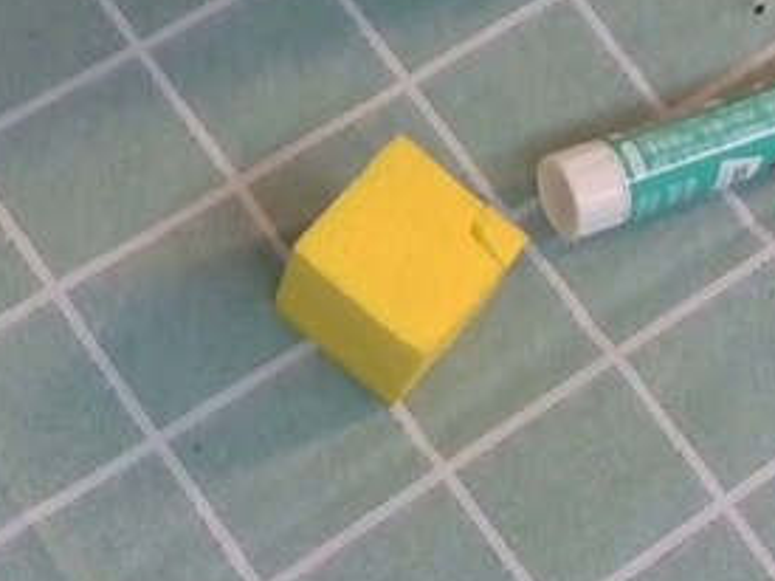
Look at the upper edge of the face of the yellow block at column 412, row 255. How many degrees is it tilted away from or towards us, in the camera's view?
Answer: away by 21 deg
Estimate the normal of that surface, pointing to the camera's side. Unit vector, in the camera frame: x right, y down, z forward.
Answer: (0.14, -0.34, -0.93)
